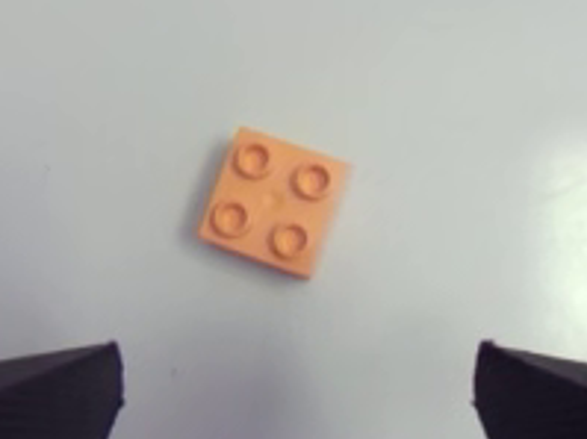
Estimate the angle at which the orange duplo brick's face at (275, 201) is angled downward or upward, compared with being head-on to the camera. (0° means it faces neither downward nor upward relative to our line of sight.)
5° up.
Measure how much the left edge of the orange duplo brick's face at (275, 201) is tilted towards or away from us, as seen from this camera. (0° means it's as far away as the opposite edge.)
6° away.
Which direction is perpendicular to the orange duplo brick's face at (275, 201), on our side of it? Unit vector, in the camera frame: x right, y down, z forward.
x=-0.08, y=-0.06, z=-0.99
